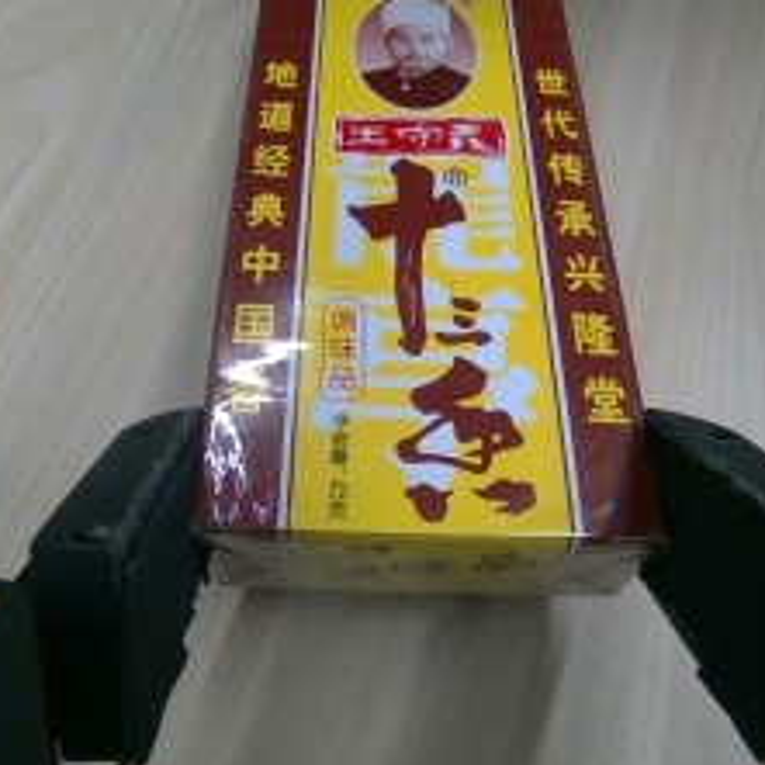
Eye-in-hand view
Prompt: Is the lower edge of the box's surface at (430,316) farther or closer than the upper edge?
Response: closer

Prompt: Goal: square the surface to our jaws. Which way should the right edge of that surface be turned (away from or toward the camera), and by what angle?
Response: turn it 1 deg toward the camera

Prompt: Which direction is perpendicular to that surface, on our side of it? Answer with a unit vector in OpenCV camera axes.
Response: x=0.05, y=-0.51, z=-0.86

